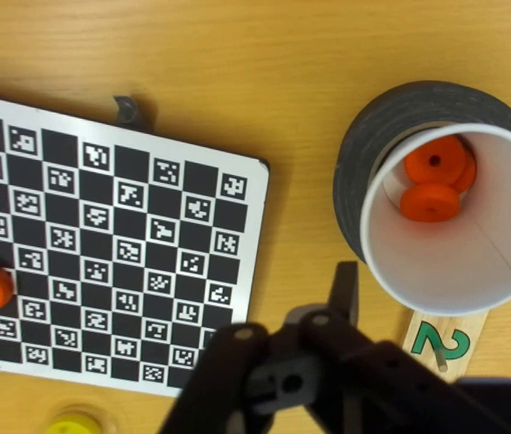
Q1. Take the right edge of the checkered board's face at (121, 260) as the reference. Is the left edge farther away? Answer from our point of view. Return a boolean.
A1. true

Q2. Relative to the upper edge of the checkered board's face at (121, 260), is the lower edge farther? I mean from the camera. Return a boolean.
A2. true

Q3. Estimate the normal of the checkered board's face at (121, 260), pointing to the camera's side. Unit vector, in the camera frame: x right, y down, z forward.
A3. (-0.22, 0.39, -0.89)

